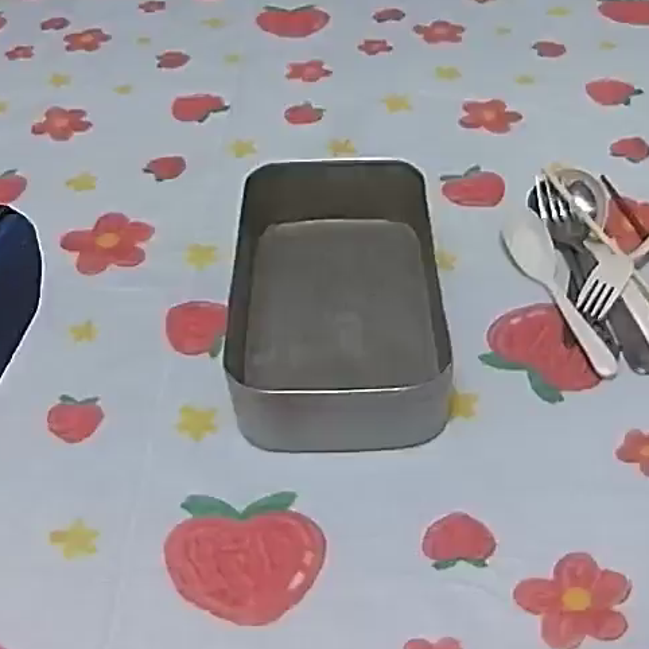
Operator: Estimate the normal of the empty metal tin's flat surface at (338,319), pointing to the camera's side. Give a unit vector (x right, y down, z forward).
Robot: [-0.05, -0.68, -0.73]
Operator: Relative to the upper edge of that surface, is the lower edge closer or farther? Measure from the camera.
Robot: closer
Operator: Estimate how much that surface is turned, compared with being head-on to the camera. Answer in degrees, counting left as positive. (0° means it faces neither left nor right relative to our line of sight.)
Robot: 3
